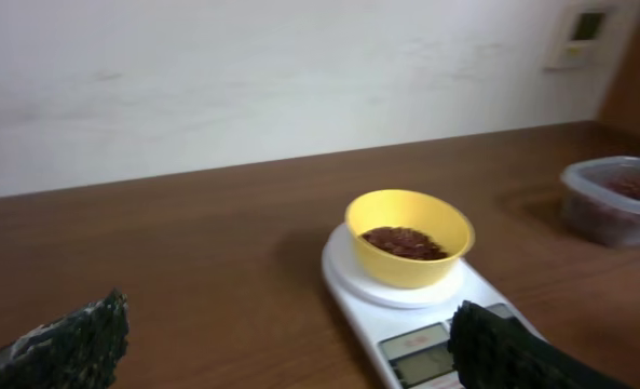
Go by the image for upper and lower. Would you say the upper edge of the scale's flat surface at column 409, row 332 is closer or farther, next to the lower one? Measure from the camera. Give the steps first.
Normal (right, down, forward): x=0.08, y=-0.81, z=-0.58
Result: farther

